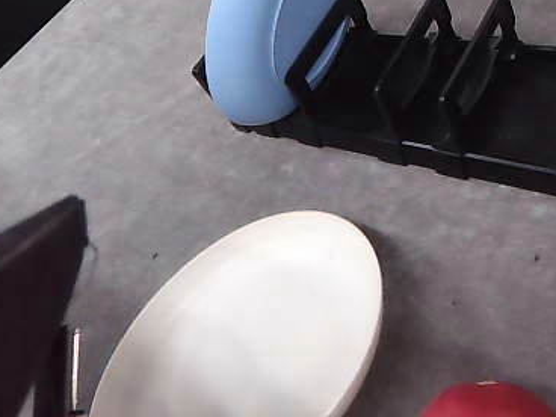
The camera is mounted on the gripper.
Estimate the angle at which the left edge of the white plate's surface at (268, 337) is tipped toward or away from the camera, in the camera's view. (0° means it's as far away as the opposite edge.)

32 degrees away.

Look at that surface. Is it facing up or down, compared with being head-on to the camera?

Up.

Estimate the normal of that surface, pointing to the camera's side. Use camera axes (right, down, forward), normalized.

(-0.48, -0.52, -0.70)

